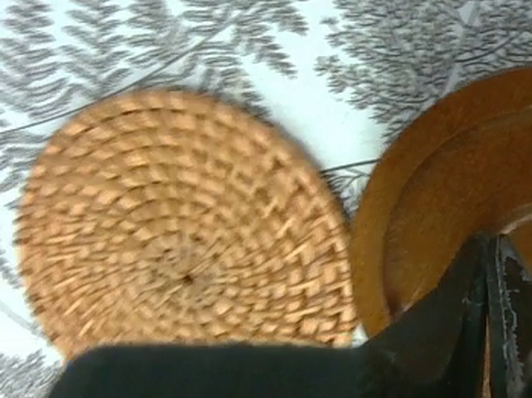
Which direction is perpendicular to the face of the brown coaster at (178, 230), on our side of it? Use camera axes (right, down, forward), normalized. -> (-0.47, 0.28, -0.84)
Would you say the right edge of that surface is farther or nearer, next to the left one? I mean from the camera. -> Nearer.
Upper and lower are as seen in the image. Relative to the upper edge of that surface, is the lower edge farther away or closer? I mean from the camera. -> Farther away.
